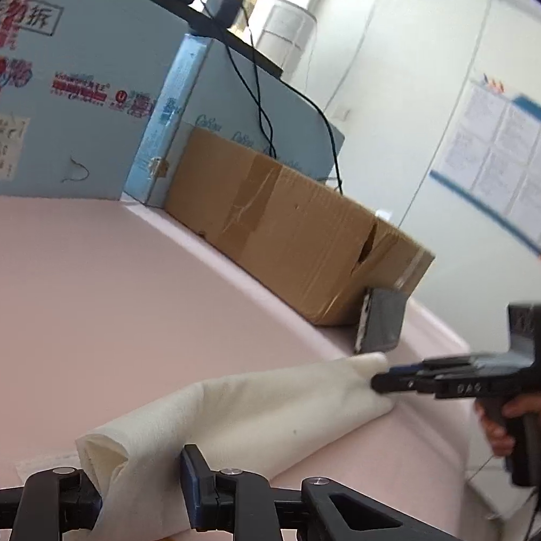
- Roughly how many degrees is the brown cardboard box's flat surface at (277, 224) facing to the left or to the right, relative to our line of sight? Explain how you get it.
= Normal (right, down, forward): [-0.58, -0.02, -0.81]
Result: 35 degrees left
